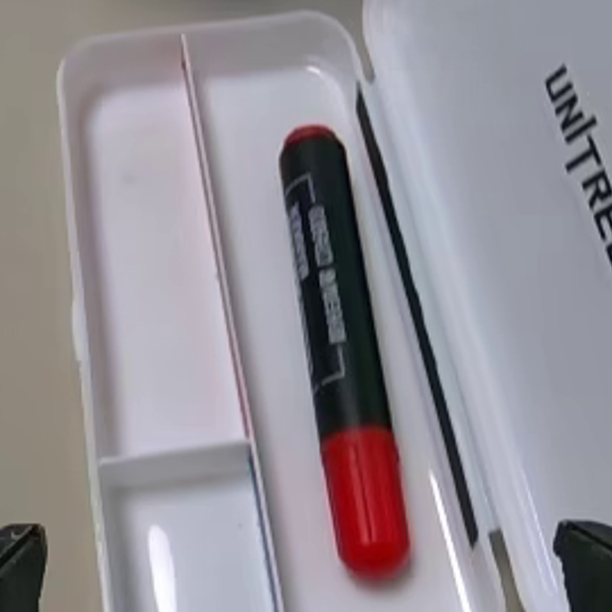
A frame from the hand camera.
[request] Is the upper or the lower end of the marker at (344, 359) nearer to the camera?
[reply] The lower end
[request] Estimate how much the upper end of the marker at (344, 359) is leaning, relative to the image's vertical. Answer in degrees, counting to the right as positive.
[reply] -9
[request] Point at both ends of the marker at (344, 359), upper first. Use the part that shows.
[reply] (308, 125) and (378, 579)
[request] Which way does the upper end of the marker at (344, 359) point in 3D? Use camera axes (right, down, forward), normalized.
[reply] (-0.13, -0.84, 0.53)
